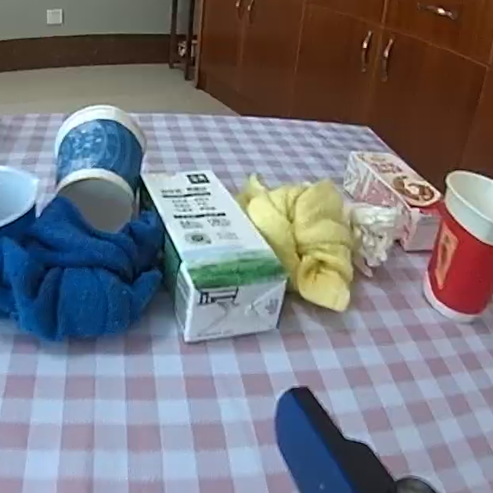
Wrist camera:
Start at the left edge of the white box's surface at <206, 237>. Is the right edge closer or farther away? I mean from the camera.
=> Farther away.
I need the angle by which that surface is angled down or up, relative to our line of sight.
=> Up by 59°.
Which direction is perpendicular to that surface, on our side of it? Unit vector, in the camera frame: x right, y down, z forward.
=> [0.15, -0.84, -0.52]
